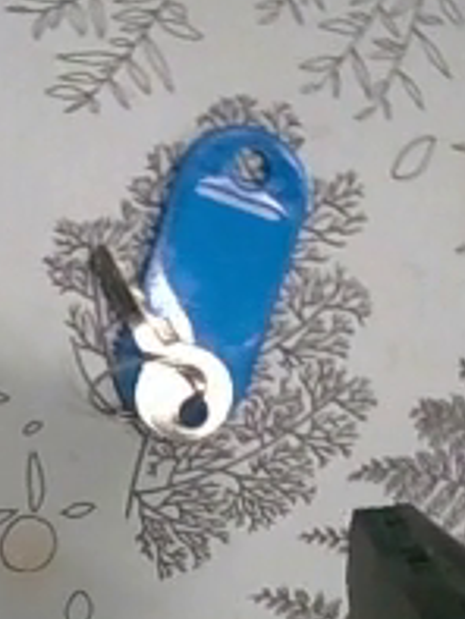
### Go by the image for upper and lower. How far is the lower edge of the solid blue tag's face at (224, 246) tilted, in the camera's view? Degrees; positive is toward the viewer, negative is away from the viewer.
0

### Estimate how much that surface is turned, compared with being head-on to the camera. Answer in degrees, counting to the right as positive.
18

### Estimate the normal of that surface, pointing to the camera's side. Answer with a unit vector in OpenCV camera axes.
[0.31, 0.05, -0.95]

